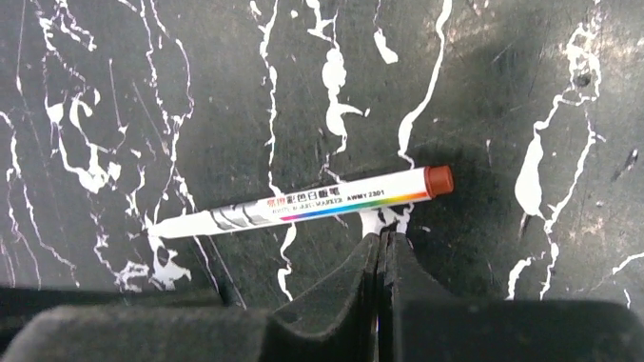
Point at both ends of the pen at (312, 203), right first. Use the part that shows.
(452, 176) and (150, 235)
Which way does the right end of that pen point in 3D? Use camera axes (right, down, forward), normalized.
(0.85, -0.19, -0.49)
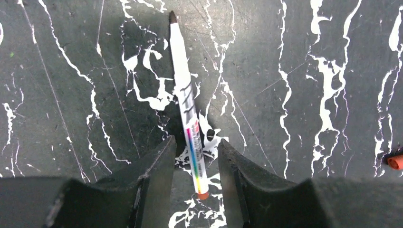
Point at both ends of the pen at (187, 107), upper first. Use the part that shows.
(171, 11) and (203, 199)
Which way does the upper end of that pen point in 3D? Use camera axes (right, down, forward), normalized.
(-0.14, -0.95, -0.29)
